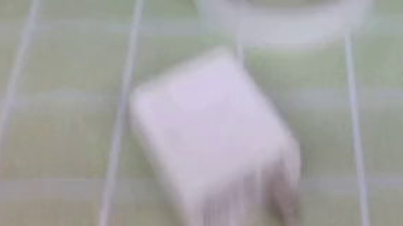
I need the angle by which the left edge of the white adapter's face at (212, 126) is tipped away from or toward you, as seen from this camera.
Away by 2°
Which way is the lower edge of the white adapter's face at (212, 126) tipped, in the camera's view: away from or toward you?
Toward
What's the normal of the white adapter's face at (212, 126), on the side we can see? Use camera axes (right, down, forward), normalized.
x=-0.04, y=-0.58, z=-0.81
